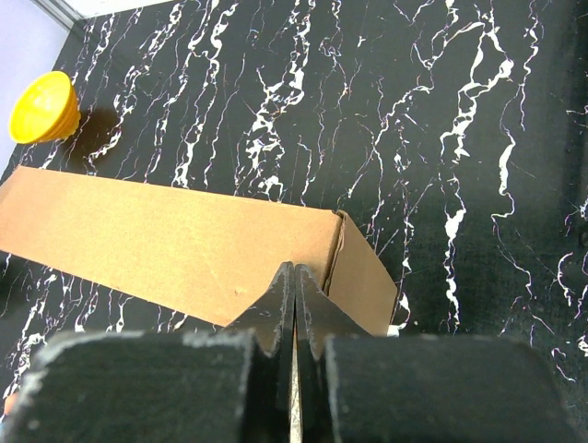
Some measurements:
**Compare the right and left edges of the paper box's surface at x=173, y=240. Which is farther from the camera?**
Left.

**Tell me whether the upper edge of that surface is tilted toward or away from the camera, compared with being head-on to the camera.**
Away.

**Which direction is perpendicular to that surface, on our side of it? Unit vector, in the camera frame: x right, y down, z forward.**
x=-0.34, y=-0.42, z=-0.84

